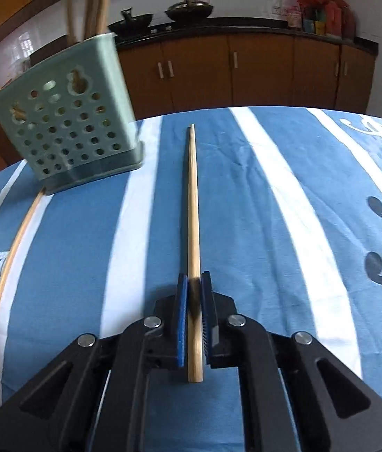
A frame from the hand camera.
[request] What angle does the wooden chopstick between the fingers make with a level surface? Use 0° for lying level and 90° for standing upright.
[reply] 1 degree
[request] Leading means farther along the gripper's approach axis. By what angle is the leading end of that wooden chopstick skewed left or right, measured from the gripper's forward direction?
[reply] Left by 1 degree
